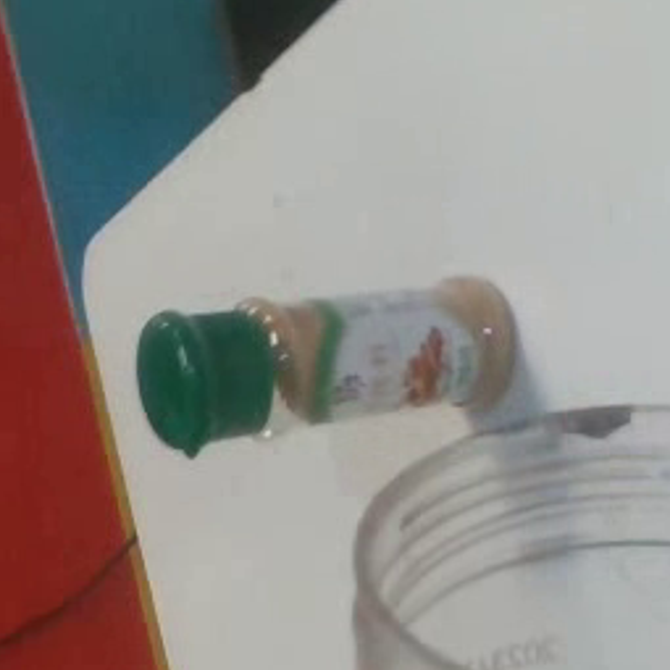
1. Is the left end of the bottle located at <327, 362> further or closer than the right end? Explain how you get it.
Ends: left <139, 387>; right <515, 336>
Axis, right to left (right, down, forward): x=-0.87, y=0.11, z=-0.49
Result: Closer.
